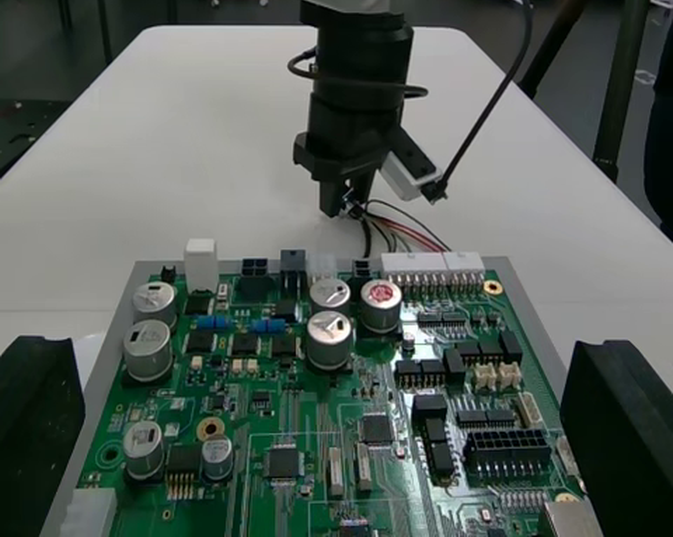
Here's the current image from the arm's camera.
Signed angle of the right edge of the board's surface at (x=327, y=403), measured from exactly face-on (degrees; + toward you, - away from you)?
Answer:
-2
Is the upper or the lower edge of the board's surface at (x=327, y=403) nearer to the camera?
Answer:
Lower.
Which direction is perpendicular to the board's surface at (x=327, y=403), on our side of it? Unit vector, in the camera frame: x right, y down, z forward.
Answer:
x=0.03, y=-0.75, z=-0.66
